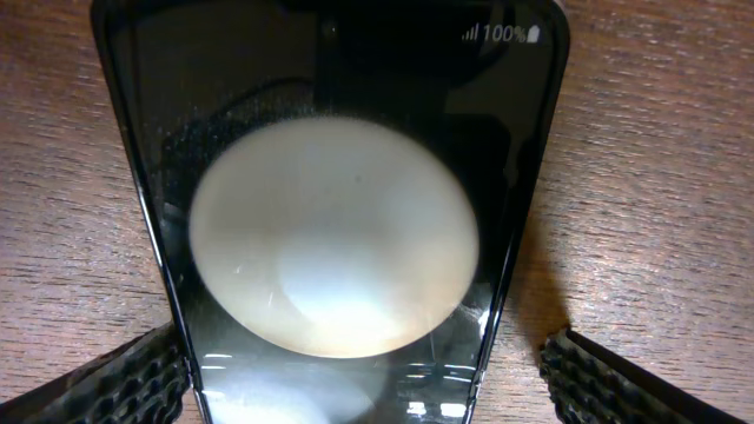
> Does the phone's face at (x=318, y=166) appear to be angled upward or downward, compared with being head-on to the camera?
downward
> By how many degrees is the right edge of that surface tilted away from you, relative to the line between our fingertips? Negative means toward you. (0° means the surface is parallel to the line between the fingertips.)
0
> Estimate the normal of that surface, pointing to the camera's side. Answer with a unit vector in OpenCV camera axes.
[-0.01, 0.34, -0.94]
